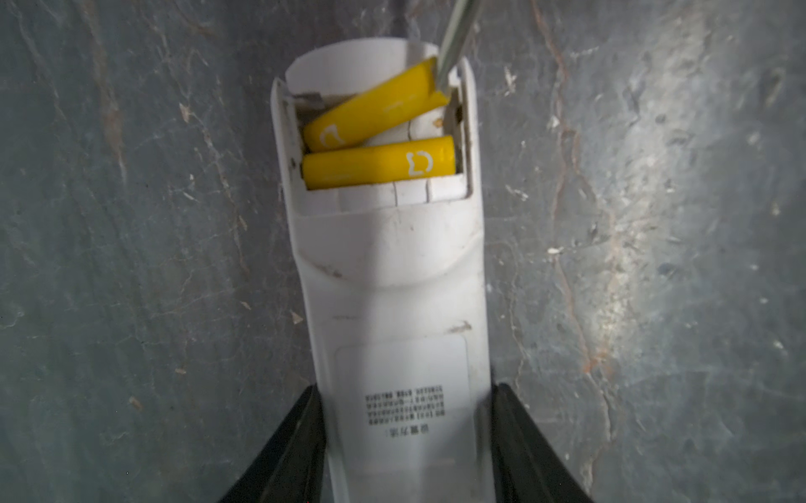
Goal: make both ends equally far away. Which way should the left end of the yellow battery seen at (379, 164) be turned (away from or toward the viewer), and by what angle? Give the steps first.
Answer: Ends: left (302, 173); right (455, 155)
Axis, right to left (right, down, forward): (-0.99, 0.09, 0.06)
Result: Turn it toward the viewer by 7°
